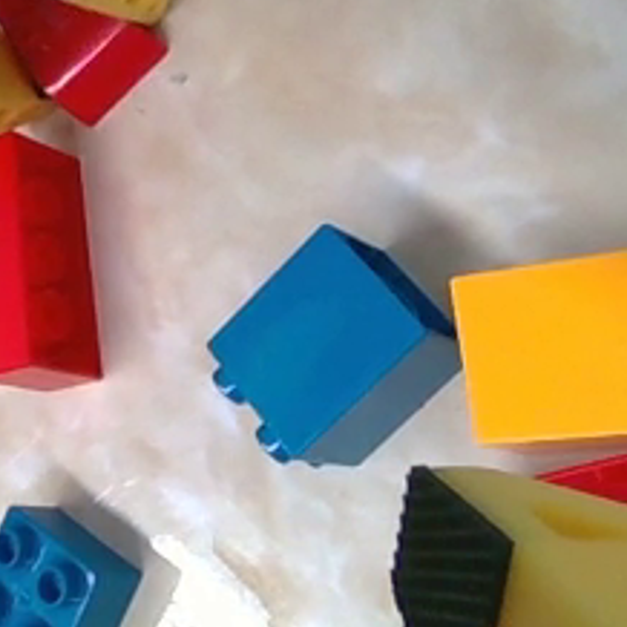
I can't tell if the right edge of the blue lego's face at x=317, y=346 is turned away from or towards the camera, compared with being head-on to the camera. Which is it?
Towards

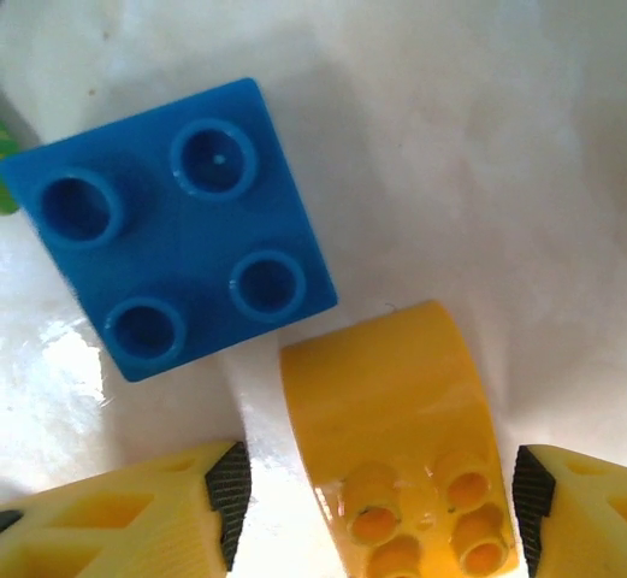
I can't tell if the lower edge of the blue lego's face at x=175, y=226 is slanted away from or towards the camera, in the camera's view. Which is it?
Away

